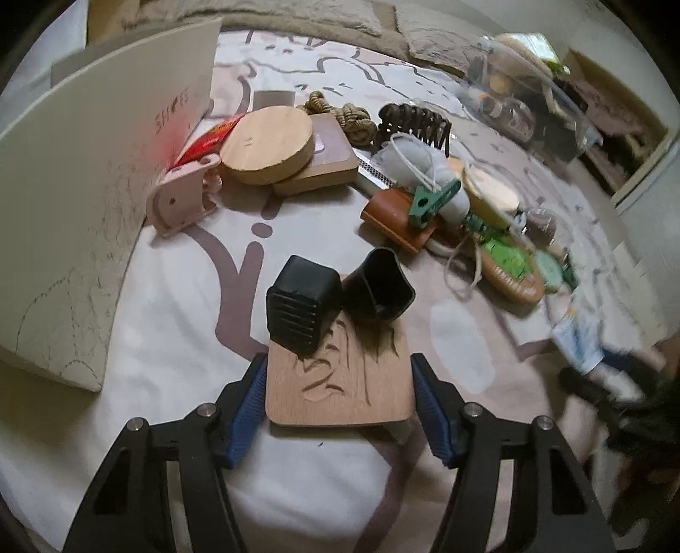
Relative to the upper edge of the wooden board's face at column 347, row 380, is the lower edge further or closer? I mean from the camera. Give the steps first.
Normal (right, down, forward): x=0.08, y=-0.53, z=-0.85
Result: Closer.

